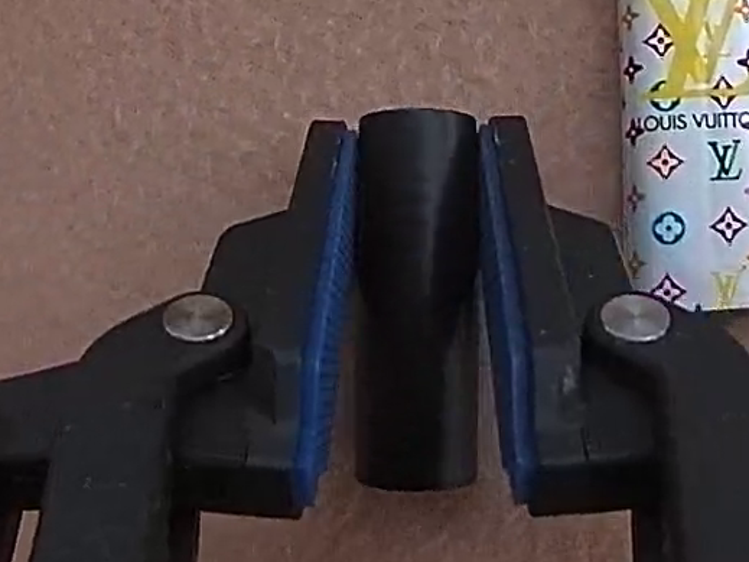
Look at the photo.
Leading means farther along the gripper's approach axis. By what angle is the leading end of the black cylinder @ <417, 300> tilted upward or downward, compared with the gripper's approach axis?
59° upward.

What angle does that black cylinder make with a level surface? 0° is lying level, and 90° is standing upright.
8°.

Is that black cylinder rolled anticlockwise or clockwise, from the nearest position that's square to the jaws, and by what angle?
1° clockwise.

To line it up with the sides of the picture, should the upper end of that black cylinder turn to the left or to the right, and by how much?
Turn it 1° to the left.

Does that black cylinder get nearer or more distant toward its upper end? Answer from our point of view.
Nearer.

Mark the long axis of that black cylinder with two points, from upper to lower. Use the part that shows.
<420, 109> and <414, 490>

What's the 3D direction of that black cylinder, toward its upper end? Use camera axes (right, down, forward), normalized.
[0.02, -0.99, -0.12]

